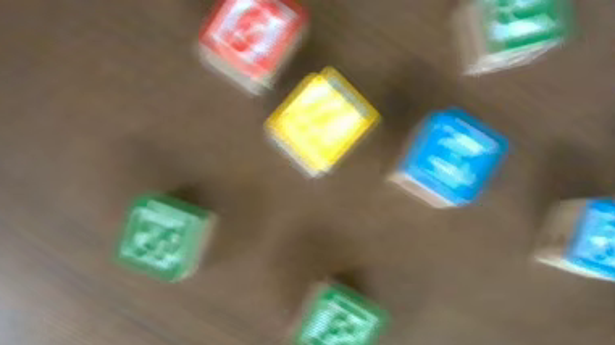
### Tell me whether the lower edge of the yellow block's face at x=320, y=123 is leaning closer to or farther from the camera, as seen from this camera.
Closer

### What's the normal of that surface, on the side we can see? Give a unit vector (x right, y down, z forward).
x=0.03, y=-0.11, z=-0.99

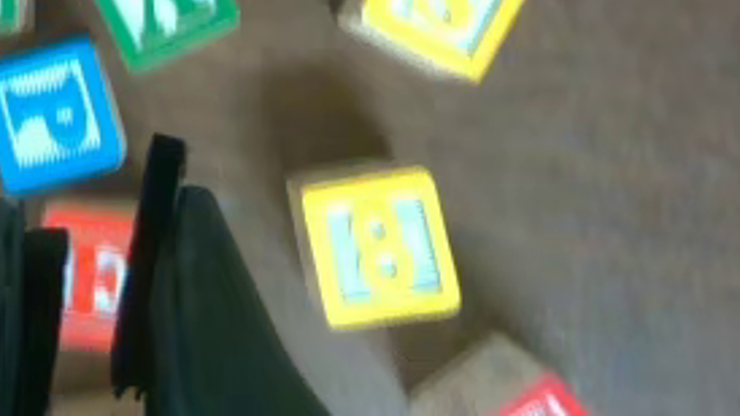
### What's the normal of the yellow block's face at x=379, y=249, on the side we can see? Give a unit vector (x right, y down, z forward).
x=0.18, y=0.20, z=-0.96

